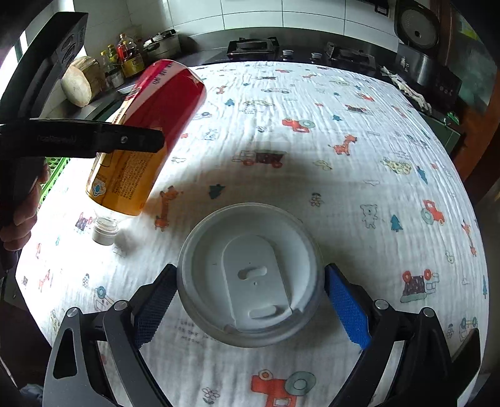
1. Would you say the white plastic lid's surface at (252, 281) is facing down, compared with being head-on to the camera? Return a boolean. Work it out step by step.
Normal (right, down, forward): (-0.02, -0.55, -0.84)
Result: False
